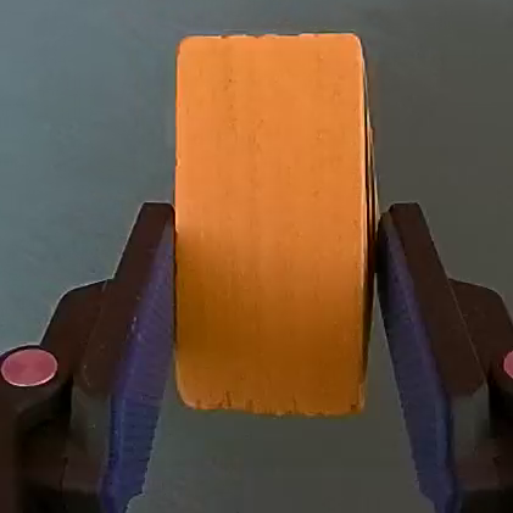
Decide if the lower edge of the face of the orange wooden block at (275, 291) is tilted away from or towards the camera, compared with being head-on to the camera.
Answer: away
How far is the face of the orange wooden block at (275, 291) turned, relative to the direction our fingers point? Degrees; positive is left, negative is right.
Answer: 7
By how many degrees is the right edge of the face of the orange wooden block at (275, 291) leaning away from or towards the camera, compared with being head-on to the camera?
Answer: towards by 6°
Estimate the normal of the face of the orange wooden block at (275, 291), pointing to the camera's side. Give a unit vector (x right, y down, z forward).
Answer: x=-0.14, y=0.17, z=-0.98
